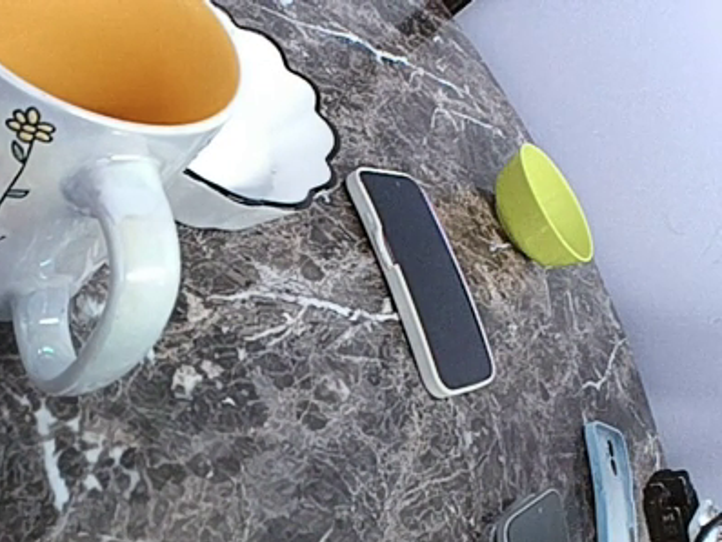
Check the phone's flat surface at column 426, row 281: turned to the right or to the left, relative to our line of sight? to the right
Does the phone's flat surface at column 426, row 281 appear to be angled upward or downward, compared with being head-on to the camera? upward
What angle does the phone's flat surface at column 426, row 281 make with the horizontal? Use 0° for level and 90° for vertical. 1°
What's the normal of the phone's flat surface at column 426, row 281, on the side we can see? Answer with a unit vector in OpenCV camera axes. (0.69, -0.42, -0.59)
